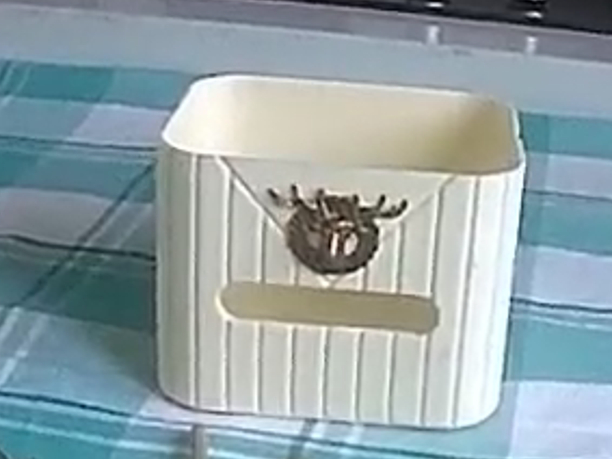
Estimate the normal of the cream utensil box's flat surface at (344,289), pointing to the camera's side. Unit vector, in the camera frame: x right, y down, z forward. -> x=-0.09, y=0.39, z=-0.92
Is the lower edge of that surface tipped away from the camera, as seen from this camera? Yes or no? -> Yes
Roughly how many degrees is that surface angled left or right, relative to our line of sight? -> Left by 4°
